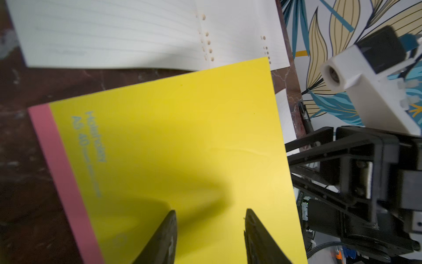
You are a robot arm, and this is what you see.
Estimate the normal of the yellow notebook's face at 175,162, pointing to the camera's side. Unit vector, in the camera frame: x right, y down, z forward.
[0.27, 0.03, -0.96]
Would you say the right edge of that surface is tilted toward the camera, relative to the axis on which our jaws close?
No.
